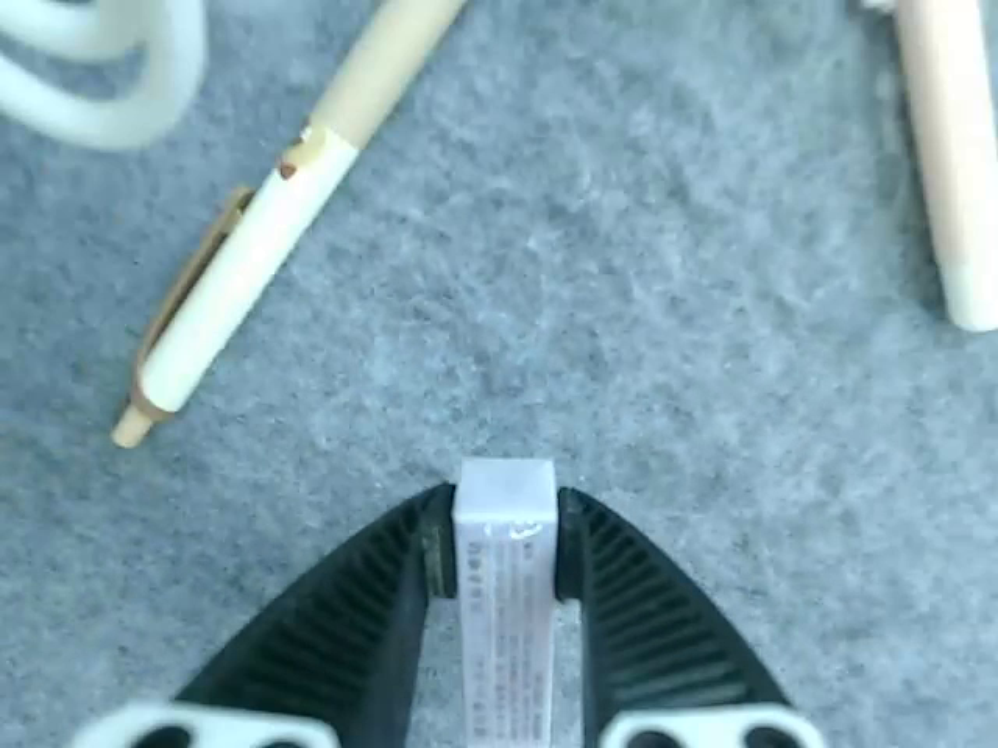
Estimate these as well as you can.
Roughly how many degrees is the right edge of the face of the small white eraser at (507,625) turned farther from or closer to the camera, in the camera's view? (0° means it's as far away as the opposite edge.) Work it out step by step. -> Normal (right, down, forward): (0.03, 0.45, -0.89)
Result: Farther from the camera by 3 deg
